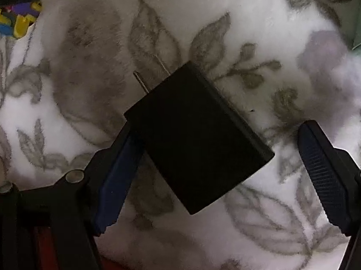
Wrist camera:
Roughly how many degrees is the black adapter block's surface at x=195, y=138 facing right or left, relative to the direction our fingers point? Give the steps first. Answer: Normal (right, down, forward): x=-0.33, y=0.08, z=-0.94
Fingers: x=0.13, y=-0.53, z=0.84
Result: Left by 12 deg
